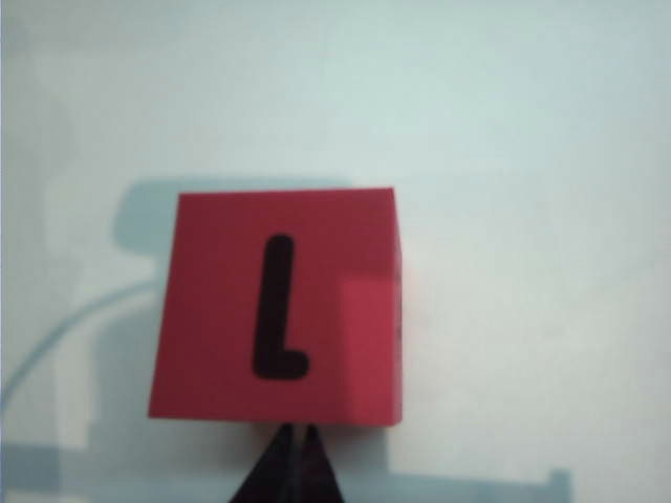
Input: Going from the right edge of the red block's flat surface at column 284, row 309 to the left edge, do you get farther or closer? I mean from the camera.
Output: Farther
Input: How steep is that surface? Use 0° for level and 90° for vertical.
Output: 8°
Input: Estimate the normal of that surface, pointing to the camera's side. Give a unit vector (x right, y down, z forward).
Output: x=-0.17, y=-0.21, z=-0.96
